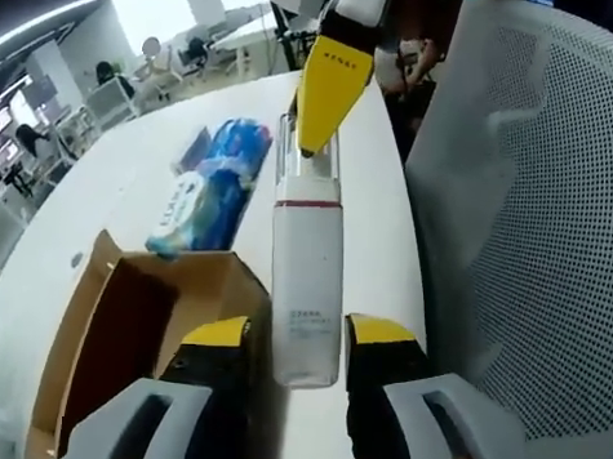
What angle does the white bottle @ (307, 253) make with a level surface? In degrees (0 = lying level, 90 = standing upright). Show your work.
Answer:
Ends: upper (305, 116); lower (306, 387)
Axis, lower to upper (right, down, forward): (-0.01, -1.00, 0.07)
Up: (-0.22, -0.62, -0.76)
Result: 34°
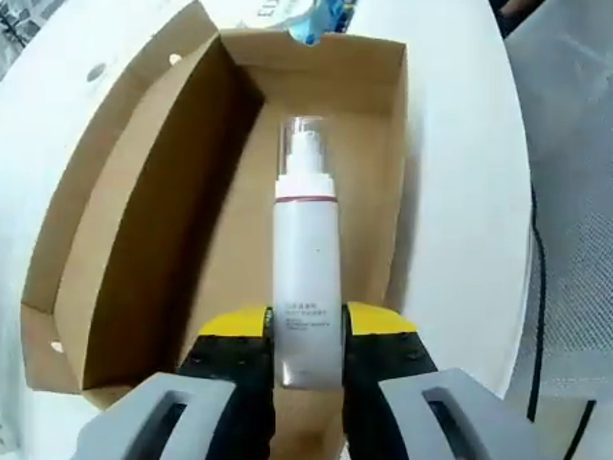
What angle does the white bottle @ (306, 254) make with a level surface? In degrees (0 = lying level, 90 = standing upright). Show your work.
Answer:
Ends: upper (302, 117); lower (309, 389)
Axis, lower to upper (right, down, forward): (-0.03, -0.97, 0.24)
Up: (-0.07, -0.25, -0.97)
Result: 1°
